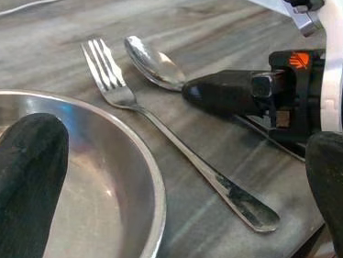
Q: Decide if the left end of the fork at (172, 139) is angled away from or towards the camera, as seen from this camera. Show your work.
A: Ends: left (75, 50); right (273, 231)
Axis, right to left (right, down, forward): x=-0.63, y=-0.56, z=0.54
Result: away
